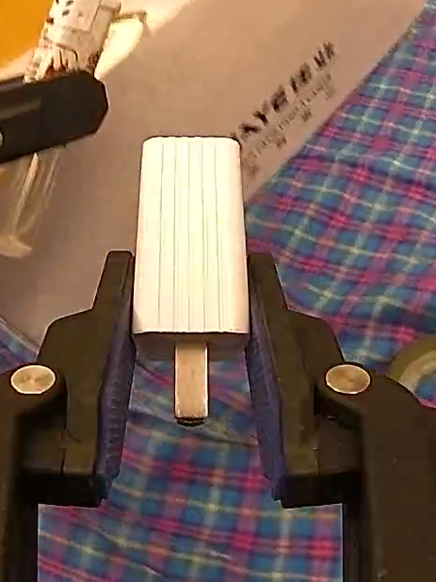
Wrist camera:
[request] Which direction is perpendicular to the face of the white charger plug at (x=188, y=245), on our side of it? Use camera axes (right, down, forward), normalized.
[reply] [0.02, -0.34, -0.94]
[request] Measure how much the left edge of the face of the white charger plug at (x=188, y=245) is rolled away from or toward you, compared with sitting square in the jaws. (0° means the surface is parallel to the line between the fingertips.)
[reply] away from me by 2°
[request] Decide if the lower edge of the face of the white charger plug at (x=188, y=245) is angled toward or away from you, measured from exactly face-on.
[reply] toward me
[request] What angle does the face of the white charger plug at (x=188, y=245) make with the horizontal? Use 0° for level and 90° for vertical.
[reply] 22°
